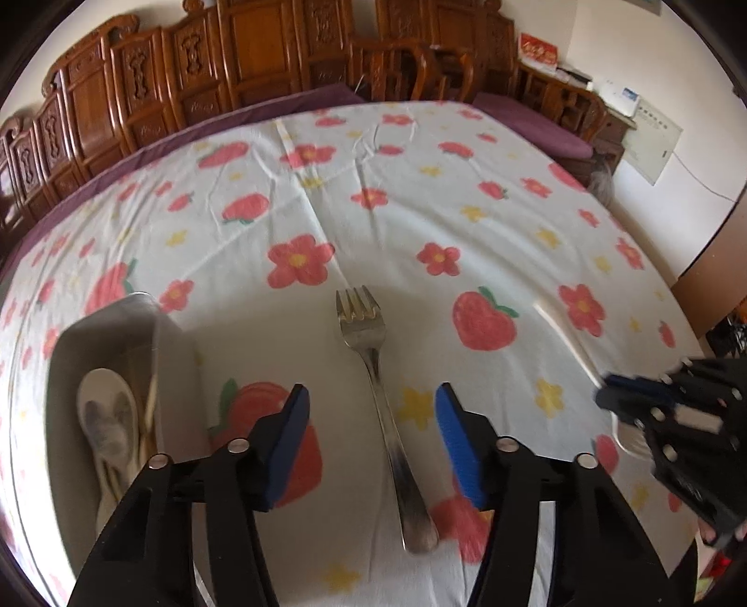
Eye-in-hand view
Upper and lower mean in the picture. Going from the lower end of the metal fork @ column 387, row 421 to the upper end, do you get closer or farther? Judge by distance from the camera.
farther
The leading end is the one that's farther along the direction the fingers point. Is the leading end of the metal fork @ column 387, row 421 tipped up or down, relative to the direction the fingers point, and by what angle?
46 degrees up
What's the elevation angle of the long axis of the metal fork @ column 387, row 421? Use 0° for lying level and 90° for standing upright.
2 degrees
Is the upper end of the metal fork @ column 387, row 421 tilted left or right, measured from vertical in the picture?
left
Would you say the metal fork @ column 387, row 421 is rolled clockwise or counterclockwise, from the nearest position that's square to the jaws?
counterclockwise
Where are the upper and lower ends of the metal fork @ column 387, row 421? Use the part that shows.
column 352, row 287 and column 423, row 553
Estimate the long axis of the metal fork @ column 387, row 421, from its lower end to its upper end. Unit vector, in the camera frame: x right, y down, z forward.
(-0.24, -0.83, 0.50)
